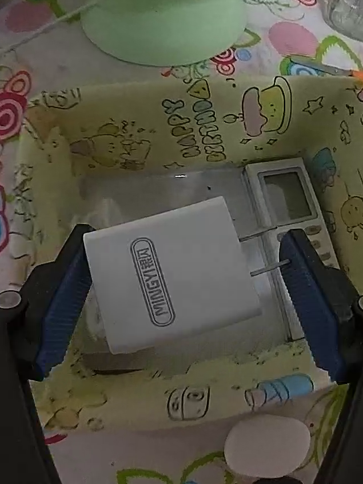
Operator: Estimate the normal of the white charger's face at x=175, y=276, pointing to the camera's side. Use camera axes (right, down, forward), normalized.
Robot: (-0.02, -0.22, -0.98)
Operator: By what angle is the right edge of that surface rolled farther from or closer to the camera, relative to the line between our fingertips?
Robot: closer to the camera by 1°
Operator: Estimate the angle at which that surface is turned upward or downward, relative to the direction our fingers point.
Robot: upward by 44°
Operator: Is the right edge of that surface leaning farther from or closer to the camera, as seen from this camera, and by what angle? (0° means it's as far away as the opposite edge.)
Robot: closer to the camera by 2°
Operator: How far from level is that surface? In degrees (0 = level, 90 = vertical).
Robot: 5°
